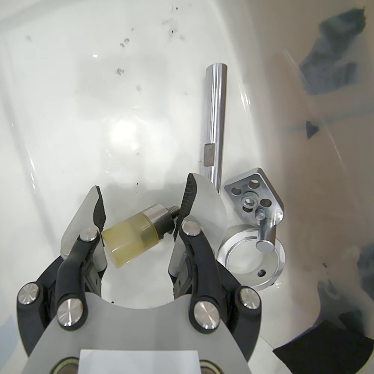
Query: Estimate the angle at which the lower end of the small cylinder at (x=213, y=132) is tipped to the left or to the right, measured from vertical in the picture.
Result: left by 1 degree
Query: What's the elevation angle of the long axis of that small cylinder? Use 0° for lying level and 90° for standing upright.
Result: 1 degree
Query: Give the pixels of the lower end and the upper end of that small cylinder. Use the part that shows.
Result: (x=211, y=191) and (x=214, y=63)
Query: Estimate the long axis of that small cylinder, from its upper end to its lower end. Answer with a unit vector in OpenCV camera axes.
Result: x=-0.02, y=0.99, z=0.11
